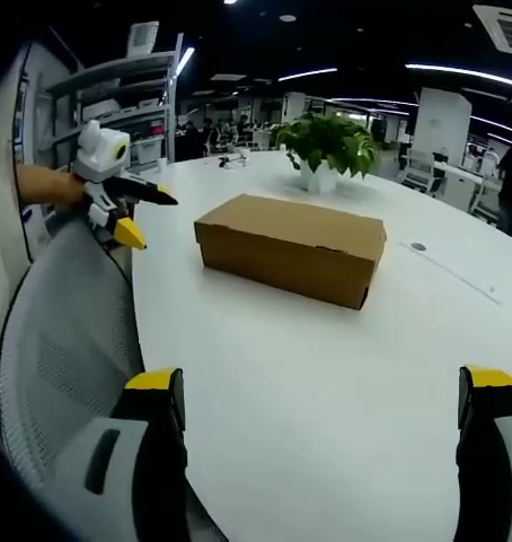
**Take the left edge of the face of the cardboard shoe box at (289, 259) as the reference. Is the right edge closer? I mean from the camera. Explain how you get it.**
Normal (right, down, forward): (-0.49, 0.55, -0.68)
Result: Yes.

